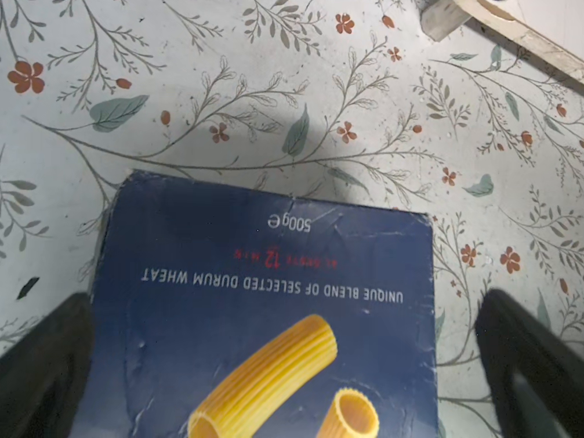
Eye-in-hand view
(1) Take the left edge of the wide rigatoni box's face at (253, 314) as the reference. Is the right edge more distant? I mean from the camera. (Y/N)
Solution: Y
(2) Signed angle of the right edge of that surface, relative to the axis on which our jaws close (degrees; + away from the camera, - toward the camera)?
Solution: 15
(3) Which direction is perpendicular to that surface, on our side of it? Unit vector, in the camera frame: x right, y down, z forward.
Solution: (0.29, -0.01, -0.96)
